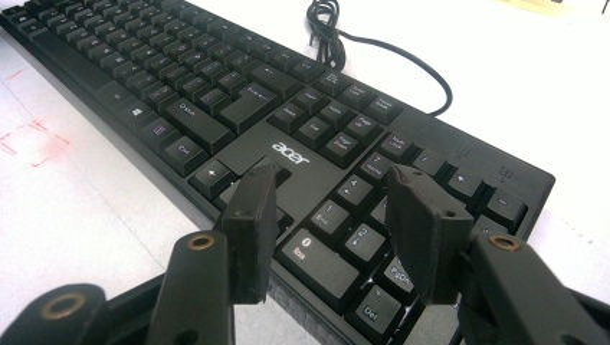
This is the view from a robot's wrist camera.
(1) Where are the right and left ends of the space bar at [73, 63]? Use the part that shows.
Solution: [104, 88] and [37, 34]
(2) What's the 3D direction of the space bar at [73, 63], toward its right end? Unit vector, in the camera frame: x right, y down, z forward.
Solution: x=0.76, y=0.50, z=-0.42
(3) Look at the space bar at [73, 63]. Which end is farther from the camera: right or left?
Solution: the left end
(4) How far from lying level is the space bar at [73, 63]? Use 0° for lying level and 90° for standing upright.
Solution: 1 deg
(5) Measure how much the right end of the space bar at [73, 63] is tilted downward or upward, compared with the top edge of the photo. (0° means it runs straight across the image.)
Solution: 38 deg downward
